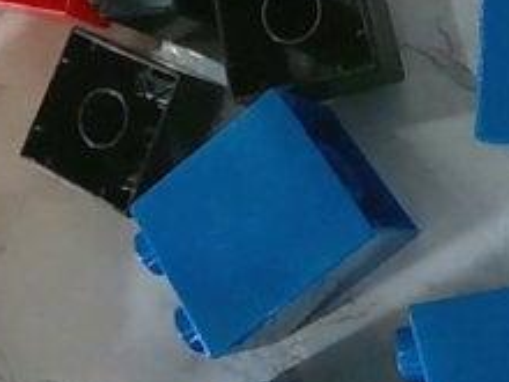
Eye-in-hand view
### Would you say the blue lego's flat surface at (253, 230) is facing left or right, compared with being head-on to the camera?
Left

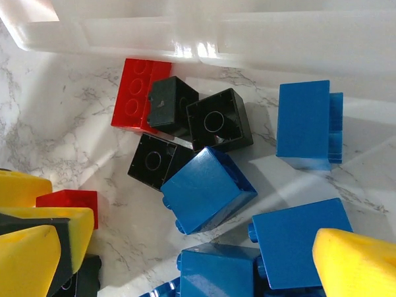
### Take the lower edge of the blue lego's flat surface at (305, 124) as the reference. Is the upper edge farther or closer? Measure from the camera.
Farther

